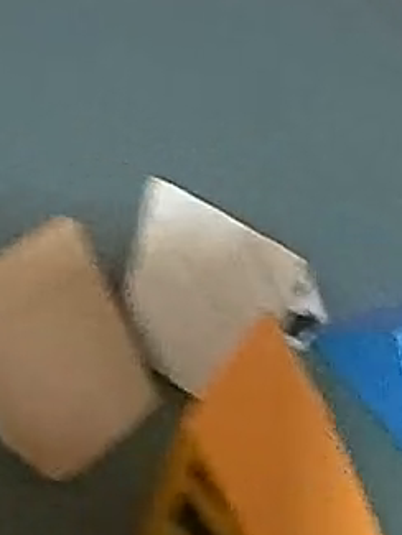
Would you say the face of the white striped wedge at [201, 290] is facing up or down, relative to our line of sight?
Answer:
down
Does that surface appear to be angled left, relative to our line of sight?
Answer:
yes
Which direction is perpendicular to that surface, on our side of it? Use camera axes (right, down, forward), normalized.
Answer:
(-0.48, 0.44, -0.76)
